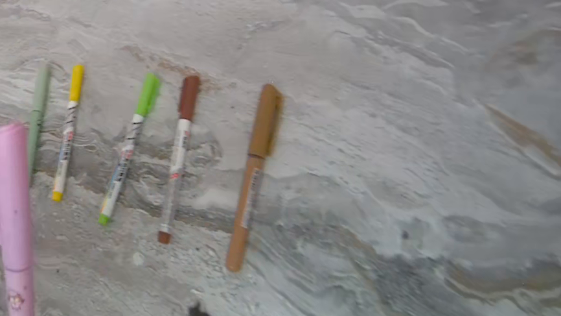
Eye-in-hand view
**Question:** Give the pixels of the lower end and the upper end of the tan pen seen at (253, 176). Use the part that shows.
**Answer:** (231, 271) and (274, 85)

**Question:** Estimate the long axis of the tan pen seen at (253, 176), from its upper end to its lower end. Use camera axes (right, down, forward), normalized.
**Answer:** (-0.22, 0.93, -0.29)

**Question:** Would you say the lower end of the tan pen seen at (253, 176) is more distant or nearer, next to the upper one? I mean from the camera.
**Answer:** nearer

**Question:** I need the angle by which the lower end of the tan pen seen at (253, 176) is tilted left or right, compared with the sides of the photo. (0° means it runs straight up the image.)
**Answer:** 13 deg left

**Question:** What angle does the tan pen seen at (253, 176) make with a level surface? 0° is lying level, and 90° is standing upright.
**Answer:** 0 deg

